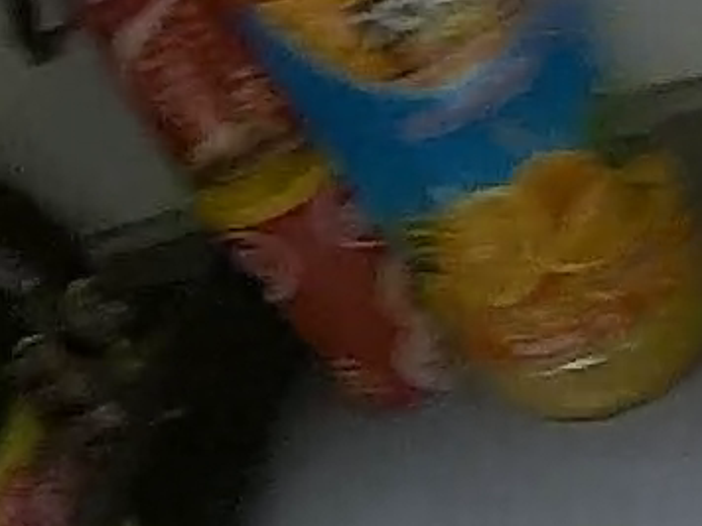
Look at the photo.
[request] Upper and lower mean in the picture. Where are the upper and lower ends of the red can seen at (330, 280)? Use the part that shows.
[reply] (243, 155) and (420, 404)
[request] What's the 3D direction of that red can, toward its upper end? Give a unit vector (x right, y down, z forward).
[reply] [-0.51, -0.71, -0.48]
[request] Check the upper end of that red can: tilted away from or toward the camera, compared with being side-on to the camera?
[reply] toward the camera
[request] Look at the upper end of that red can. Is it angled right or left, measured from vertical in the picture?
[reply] left
